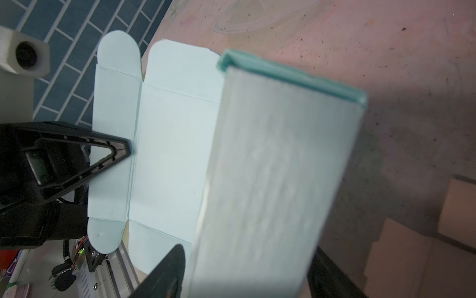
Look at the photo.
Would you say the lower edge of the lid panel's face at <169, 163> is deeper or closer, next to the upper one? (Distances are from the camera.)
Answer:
deeper
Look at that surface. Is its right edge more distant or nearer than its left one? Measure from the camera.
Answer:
nearer
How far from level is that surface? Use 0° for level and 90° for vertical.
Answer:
34 degrees
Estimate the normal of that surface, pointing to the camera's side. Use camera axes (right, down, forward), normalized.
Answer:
x=-0.21, y=0.12, z=-0.97
